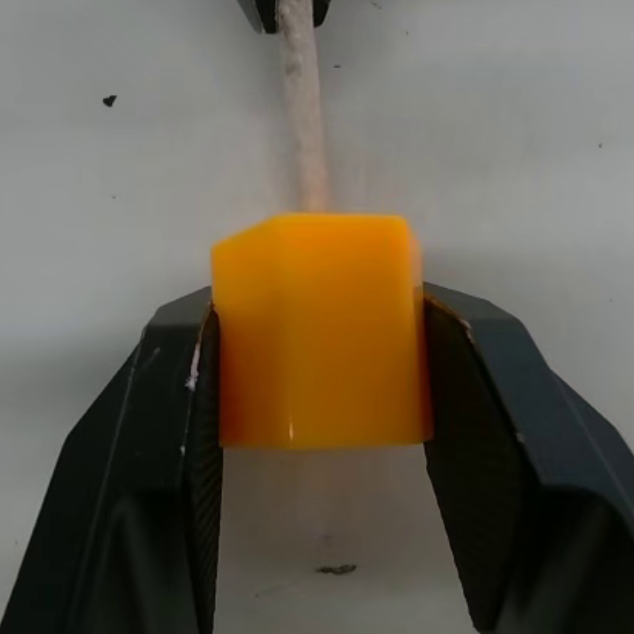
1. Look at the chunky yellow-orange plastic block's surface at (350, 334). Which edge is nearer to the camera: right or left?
left
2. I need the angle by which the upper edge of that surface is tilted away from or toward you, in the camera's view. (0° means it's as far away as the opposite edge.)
7° away
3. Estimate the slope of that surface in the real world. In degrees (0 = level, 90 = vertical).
7°
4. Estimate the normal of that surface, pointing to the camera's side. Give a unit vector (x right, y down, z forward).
[0.27, -0.14, -0.95]
